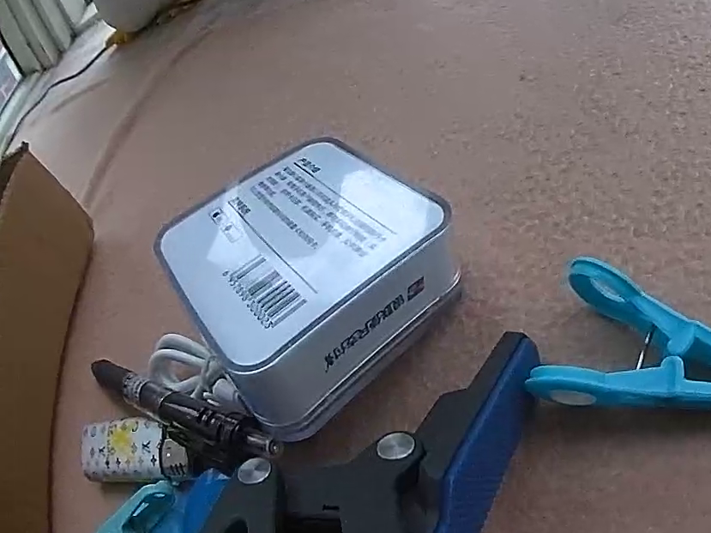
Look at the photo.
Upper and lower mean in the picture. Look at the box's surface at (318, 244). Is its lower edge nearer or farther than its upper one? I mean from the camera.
Nearer.

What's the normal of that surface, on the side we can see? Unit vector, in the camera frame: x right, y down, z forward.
x=-0.23, y=-0.73, z=-0.64

